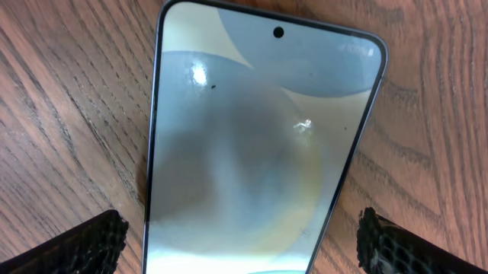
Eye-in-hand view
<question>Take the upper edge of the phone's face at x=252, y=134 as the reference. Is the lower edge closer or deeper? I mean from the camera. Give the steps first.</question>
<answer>Normal (right, down, forward): [0.06, 0.32, -0.95]
Result: Deeper</answer>
